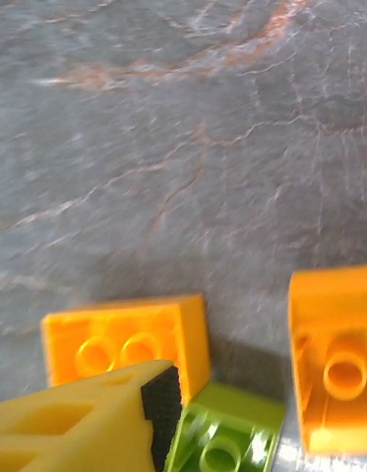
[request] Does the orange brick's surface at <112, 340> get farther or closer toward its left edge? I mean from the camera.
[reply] Farther
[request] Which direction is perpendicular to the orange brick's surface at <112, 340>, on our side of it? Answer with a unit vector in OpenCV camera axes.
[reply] (-0.43, -0.07, -0.90)
